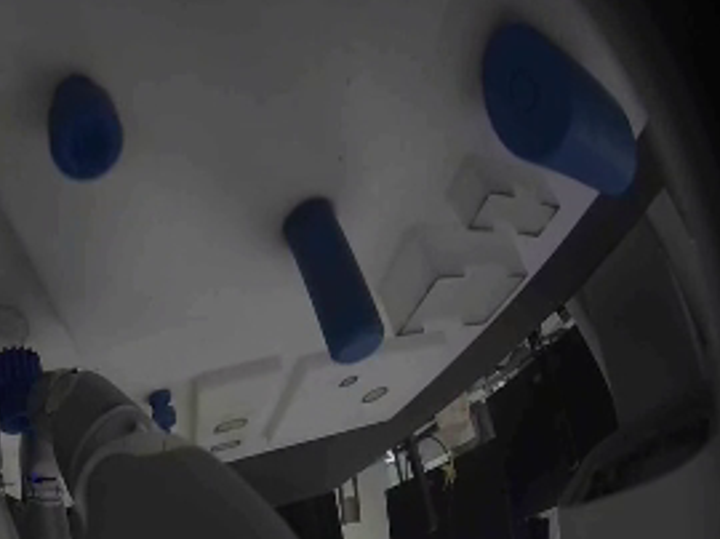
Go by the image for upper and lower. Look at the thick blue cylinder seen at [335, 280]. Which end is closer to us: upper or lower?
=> the lower end
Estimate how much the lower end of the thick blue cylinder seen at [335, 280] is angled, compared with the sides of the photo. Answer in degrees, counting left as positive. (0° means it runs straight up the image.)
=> -22
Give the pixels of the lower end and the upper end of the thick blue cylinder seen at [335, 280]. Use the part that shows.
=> [363, 359] and [301, 203]
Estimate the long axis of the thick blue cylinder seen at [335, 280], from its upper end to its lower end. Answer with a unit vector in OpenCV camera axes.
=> (0.41, 0.80, -0.44)
